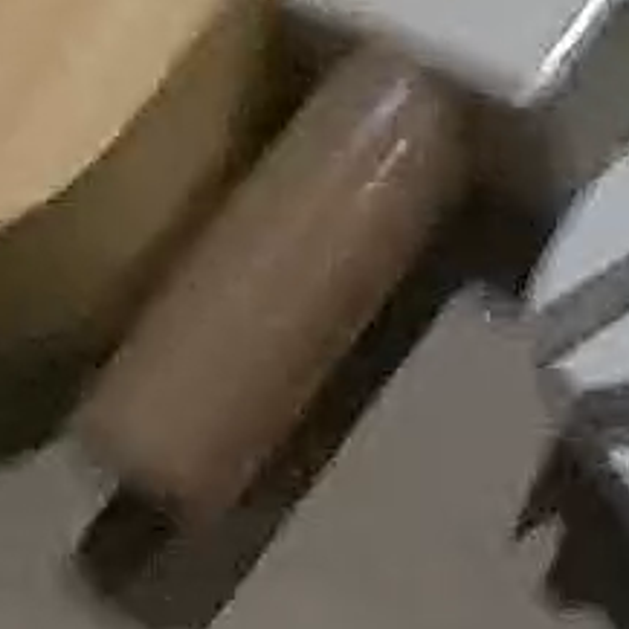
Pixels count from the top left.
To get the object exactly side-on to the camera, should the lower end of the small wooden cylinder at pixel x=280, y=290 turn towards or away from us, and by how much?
turn it away from us by 16°
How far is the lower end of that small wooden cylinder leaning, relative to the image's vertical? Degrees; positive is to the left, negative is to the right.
37
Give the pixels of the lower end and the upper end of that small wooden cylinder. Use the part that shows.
x=122, y=505 and x=441, y=76
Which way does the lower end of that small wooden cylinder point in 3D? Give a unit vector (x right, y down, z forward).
[-0.57, 0.78, -0.27]
